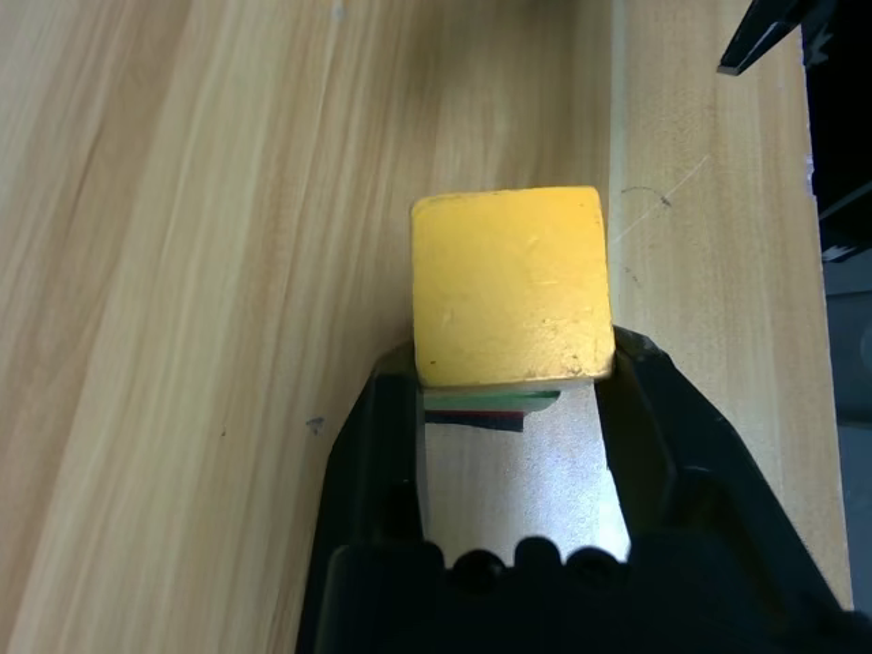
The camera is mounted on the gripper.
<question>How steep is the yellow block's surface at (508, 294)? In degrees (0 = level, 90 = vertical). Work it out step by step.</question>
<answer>Normal (right, down, forward): x=-0.05, y=-0.19, z=-0.98
Up: x=-0.03, y=-0.27, z=-0.96
Result: 5 degrees</answer>
